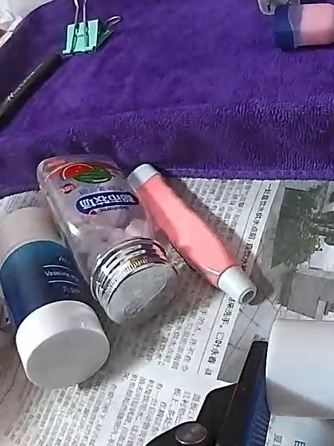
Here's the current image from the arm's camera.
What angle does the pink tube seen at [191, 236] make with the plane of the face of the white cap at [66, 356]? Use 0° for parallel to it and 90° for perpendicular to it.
84°

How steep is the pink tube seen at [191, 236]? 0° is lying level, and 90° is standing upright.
3°

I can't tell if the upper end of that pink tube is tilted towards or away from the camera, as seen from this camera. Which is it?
away

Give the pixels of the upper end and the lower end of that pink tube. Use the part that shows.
[133, 170] and [250, 301]

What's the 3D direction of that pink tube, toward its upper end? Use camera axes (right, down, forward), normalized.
(-0.49, -0.56, 0.66)

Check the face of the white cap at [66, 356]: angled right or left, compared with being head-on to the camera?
right

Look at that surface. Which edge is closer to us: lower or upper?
upper

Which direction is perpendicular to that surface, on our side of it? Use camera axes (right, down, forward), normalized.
(0.42, 0.53, -0.74)

